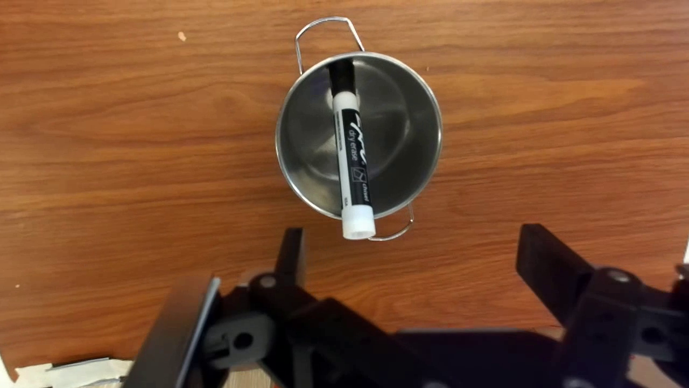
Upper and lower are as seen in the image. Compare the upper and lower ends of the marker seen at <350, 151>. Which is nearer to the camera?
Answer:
The lower end
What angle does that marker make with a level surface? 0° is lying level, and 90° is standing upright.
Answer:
46 degrees
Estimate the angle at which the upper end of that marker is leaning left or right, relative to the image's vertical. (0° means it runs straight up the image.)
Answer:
Left by 6 degrees
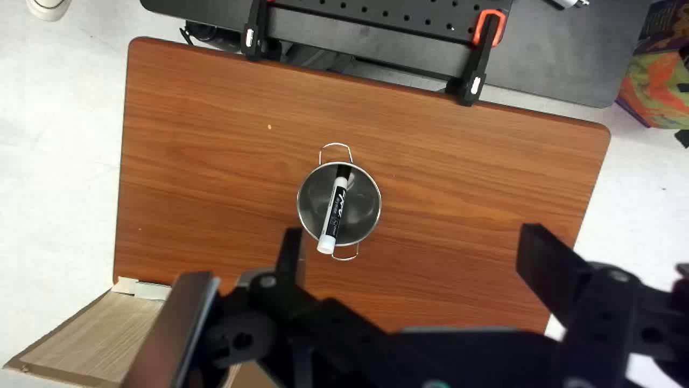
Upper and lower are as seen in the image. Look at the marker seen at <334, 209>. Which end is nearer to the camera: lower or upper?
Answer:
The lower end
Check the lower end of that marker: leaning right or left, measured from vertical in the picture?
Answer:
Left
